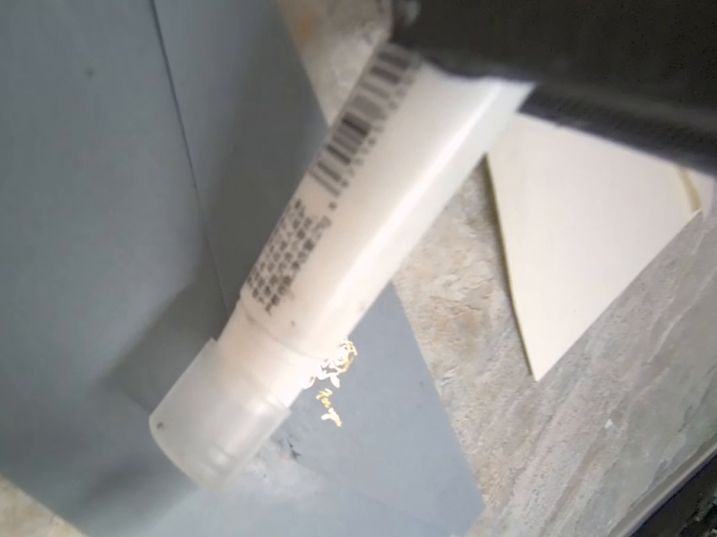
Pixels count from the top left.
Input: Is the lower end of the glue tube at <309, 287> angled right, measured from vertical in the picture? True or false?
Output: false
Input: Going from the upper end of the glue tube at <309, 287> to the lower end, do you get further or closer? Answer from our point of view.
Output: further
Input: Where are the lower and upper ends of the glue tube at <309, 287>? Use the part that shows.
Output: <189, 476> and <465, 42>
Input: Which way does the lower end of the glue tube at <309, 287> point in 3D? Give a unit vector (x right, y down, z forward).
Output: x=-0.57, y=0.81, z=0.14
